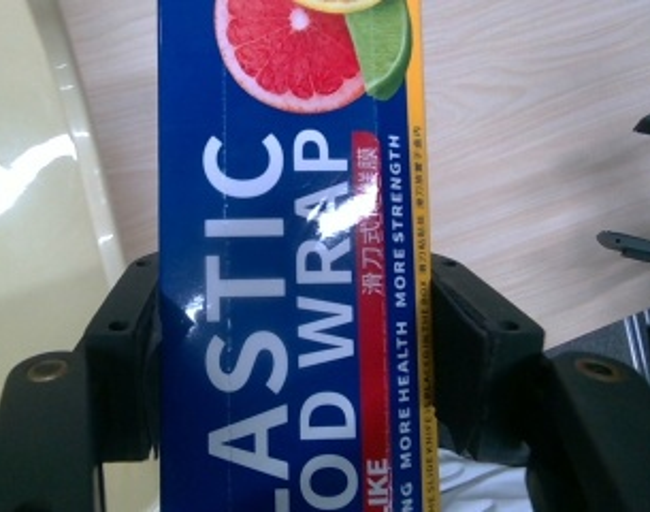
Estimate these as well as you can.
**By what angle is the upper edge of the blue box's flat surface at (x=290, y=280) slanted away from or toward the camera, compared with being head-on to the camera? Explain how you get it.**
Normal (right, down, forward): (0.21, -0.07, -0.97)
Result: Away from the camera by 1°

